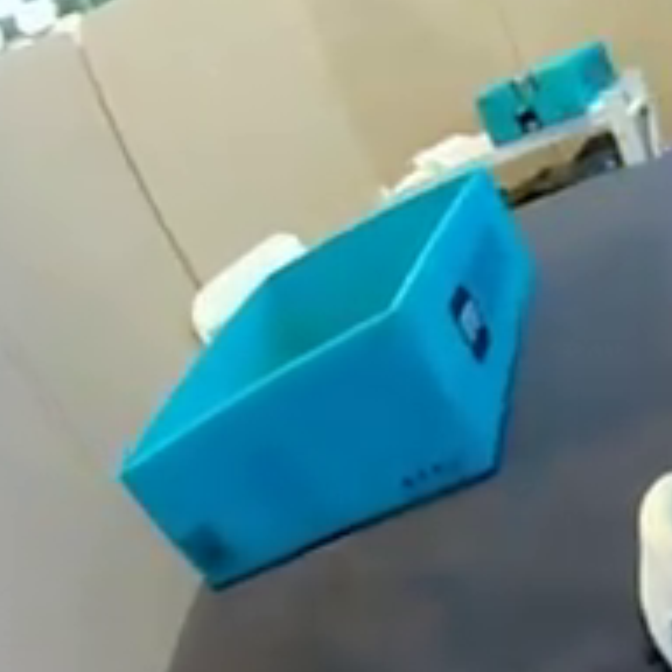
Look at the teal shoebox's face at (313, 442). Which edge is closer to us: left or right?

right

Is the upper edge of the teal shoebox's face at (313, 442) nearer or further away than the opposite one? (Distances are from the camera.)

nearer

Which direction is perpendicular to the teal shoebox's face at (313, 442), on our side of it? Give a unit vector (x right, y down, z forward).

[-0.27, 0.47, -0.84]

